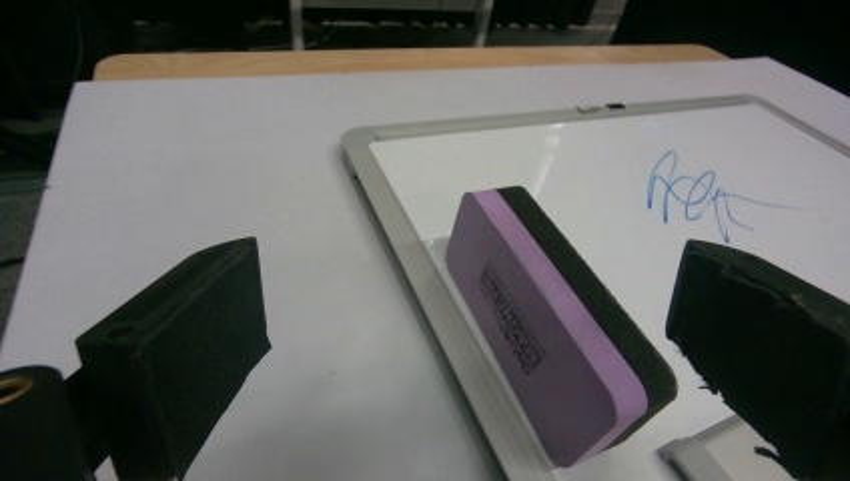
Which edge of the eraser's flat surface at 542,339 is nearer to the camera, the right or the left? The right edge.
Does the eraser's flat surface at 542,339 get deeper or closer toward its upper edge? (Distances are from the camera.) Closer.
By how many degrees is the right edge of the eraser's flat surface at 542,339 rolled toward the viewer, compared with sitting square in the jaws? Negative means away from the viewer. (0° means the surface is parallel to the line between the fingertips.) 65
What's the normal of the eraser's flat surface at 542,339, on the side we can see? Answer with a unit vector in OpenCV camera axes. [-0.91, 0.12, -0.40]
